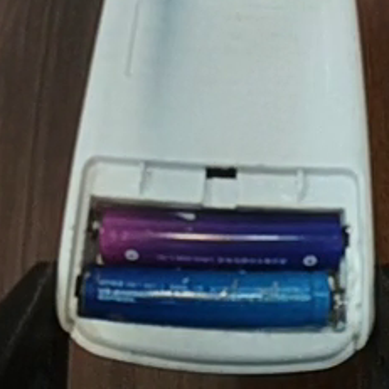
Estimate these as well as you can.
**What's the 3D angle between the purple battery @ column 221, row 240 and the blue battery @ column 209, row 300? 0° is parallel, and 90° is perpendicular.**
1°.

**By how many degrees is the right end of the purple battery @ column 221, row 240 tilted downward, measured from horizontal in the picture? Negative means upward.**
2

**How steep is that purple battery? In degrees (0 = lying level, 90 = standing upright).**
29°.

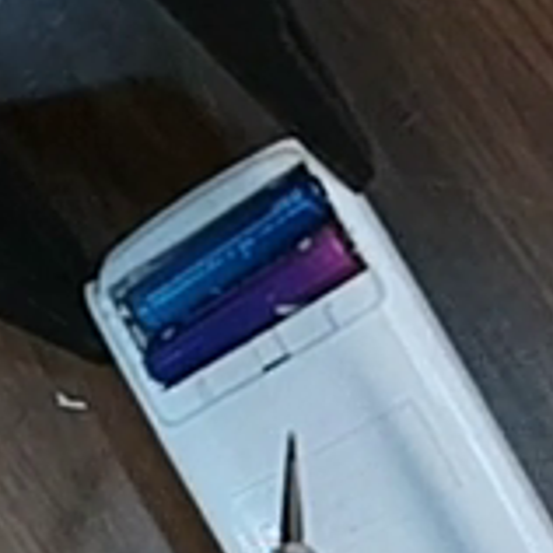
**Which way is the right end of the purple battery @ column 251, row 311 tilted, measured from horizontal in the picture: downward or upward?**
Upward.

